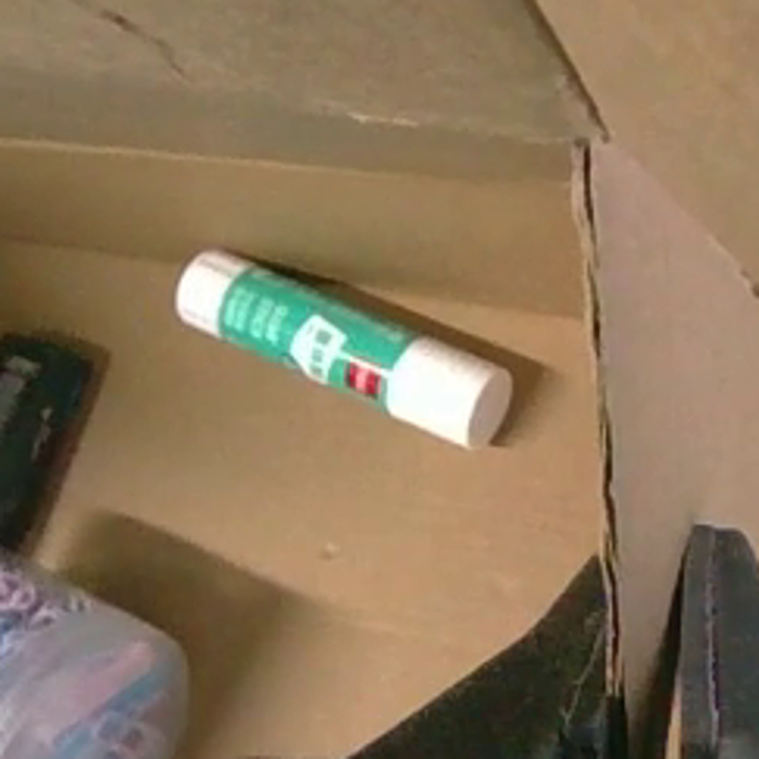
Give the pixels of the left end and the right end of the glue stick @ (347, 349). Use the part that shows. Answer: (181, 275) and (503, 419)
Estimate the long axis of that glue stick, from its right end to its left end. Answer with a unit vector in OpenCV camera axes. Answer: (-0.80, -0.37, 0.47)
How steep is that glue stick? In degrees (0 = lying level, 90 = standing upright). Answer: 1 deg
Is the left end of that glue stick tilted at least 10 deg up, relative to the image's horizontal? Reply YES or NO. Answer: YES
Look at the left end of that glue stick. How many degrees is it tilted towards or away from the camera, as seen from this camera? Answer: away from the camera by 30 deg
